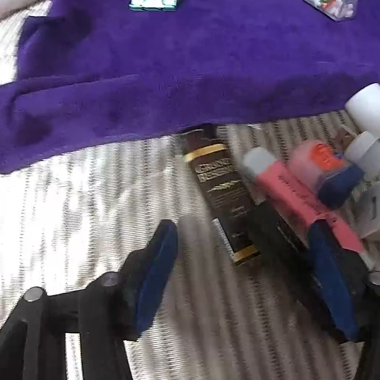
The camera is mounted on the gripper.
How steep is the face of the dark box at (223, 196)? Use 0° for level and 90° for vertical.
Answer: 3°
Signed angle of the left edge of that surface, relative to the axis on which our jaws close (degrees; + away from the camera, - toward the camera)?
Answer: -5
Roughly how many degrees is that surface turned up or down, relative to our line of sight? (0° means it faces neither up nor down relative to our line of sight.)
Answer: Up by 25°
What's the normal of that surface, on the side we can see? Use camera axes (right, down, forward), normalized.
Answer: [-0.07, -0.44, -0.90]
